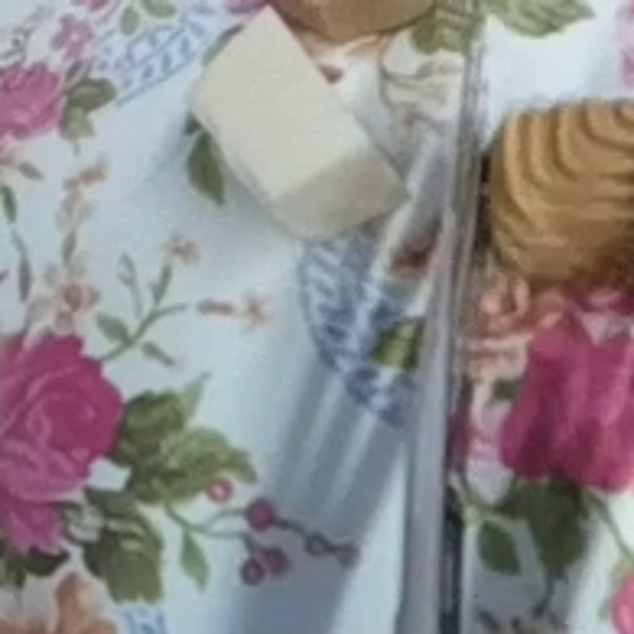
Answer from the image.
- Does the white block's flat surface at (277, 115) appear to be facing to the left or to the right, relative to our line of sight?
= To the left
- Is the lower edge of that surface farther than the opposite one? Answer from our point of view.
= No
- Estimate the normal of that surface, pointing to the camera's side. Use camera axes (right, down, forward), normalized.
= [-0.35, -0.15, -0.92]
